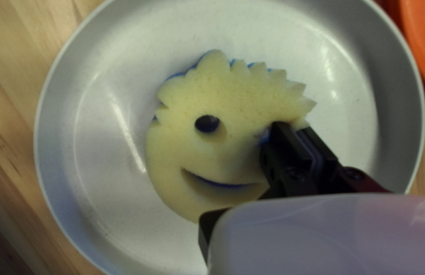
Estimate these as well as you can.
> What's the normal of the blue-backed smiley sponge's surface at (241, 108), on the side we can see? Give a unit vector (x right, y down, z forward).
x=0.03, y=0.34, z=-0.94
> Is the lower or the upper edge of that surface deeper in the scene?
The lower edge
